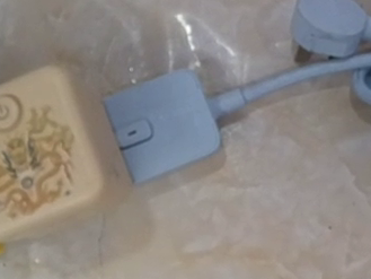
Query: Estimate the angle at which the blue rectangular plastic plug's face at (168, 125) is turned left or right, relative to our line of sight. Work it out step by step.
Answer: Normal (right, down, forward): [-0.14, -0.15, -0.98]
Result: left by 10 degrees
